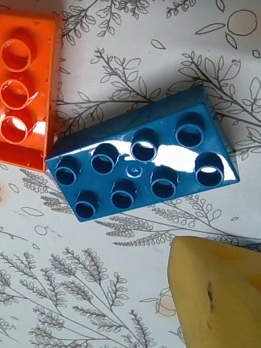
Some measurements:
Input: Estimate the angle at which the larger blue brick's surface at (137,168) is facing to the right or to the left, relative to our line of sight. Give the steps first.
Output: Normal (right, down, forward): [-0.15, 0.50, -0.85]
Result: 9 deg left
